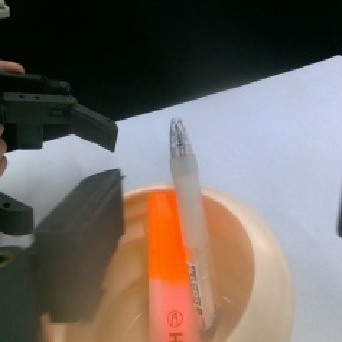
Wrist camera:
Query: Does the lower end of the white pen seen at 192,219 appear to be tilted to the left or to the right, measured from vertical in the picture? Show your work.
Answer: Ends: lower 211,330; upper 175,118
Result: To the right.
